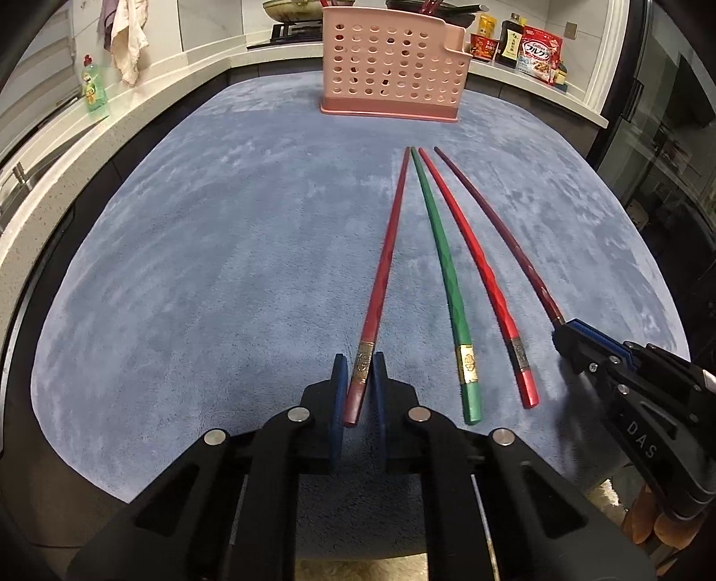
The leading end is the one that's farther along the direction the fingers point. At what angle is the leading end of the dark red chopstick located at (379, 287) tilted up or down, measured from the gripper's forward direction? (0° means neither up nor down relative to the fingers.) 41 degrees up
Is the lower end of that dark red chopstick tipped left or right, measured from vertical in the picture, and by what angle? 12 degrees left
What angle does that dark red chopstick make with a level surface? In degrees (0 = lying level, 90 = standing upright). 0 degrees
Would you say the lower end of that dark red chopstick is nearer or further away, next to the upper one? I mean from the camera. nearer
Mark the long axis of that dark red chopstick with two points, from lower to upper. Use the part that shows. (347, 426) and (408, 147)
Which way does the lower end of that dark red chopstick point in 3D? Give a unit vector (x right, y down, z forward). [-0.22, 0.81, -0.55]
